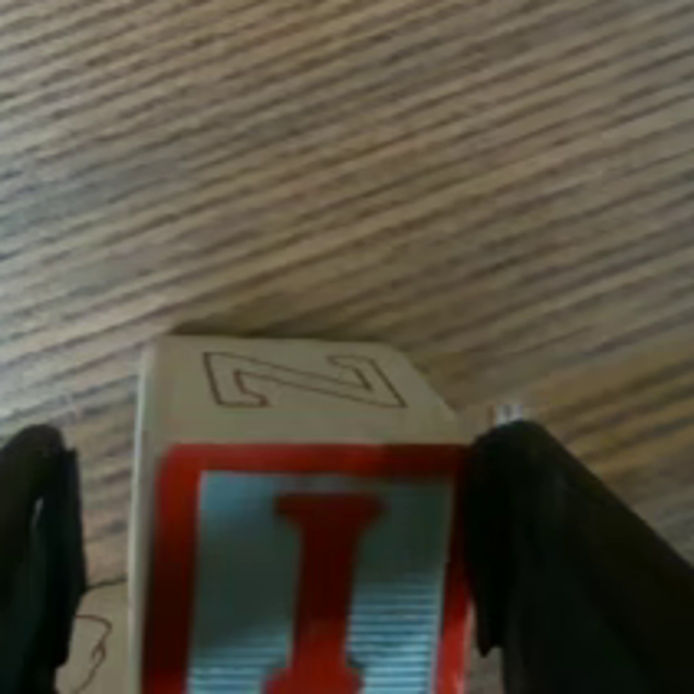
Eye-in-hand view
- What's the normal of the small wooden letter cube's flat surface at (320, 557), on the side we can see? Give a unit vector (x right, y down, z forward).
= x=0.20, y=0.21, z=-0.96
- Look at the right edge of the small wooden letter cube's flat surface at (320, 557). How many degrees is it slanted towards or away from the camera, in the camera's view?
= away by 11 degrees
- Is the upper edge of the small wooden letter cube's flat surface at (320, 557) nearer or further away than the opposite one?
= nearer
